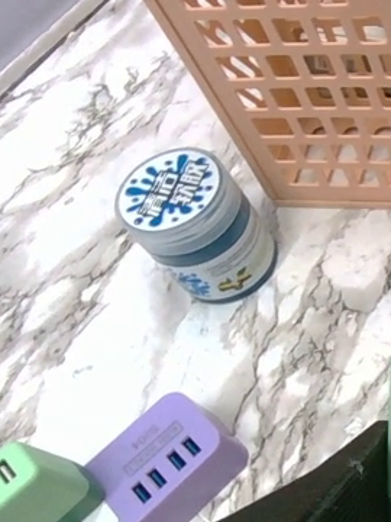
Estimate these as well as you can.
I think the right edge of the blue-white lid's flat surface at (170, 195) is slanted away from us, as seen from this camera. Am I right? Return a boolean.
false
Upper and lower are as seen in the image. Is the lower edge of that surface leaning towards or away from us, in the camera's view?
towards us
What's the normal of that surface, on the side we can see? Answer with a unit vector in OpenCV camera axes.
(-0.46, -0.56, -0.69)
